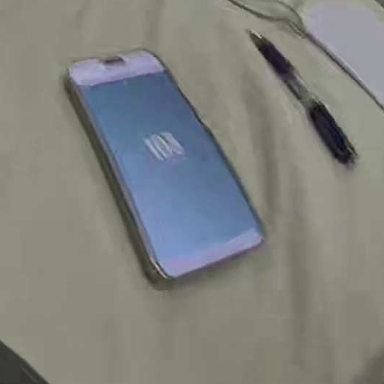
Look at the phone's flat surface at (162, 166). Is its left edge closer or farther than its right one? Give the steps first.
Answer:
Normal (right, down, forward): [0.41, -0.53, -0.74]
Result: Closer.
